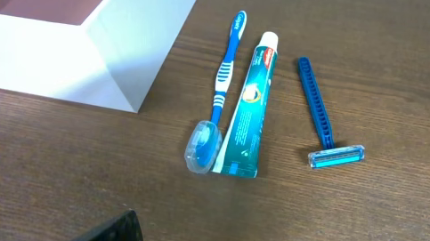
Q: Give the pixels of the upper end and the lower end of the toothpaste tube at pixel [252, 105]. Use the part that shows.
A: [271, 32] and [232, 176]
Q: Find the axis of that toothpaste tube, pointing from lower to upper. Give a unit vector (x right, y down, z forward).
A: [0.28, -0.87, 0.40]
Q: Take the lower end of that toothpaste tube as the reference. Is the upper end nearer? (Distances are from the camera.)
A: no
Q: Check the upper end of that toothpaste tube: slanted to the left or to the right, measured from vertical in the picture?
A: right
